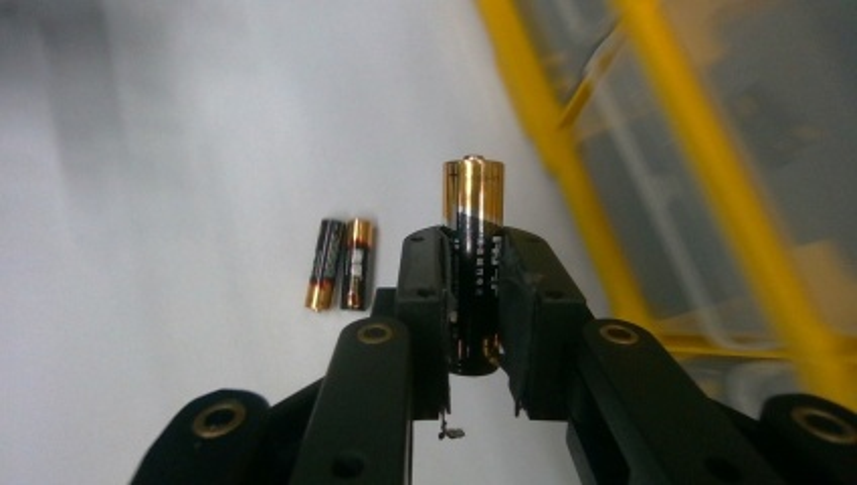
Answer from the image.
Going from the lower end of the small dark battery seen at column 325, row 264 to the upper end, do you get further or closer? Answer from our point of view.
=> further
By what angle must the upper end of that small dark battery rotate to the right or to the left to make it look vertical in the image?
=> turn it left by 10°
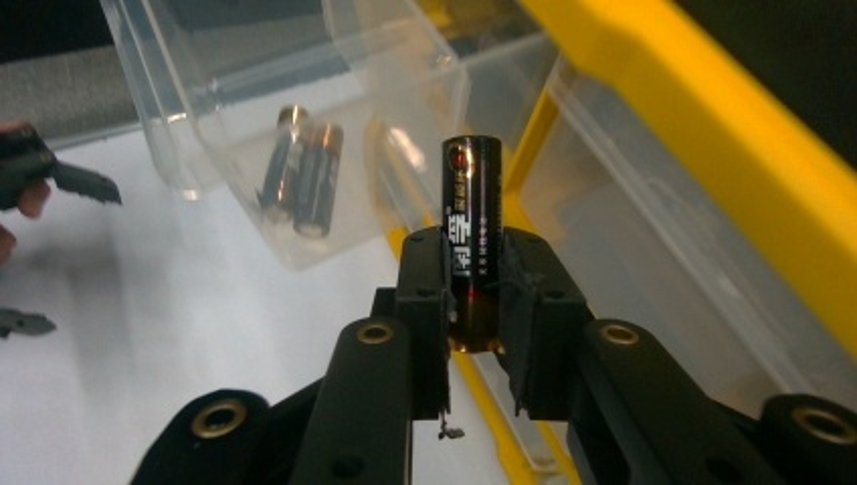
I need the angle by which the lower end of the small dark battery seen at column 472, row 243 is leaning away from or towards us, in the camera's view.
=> away by 4°
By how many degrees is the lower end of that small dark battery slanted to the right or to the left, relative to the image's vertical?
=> right by 3°
